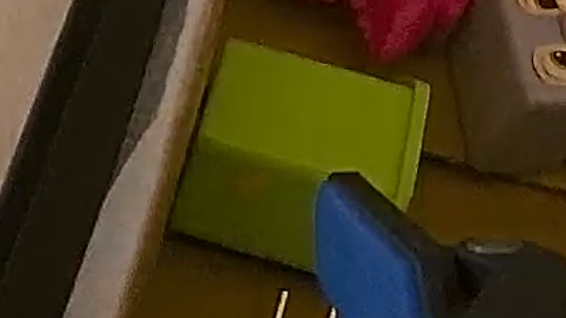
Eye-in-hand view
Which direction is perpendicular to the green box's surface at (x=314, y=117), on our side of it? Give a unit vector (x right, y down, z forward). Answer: [0.21, -0.42, -0.88]
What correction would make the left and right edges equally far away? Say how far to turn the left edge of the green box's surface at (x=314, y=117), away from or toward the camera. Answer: turn it 15° away from the camera
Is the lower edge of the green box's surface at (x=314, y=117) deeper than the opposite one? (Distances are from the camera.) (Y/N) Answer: N
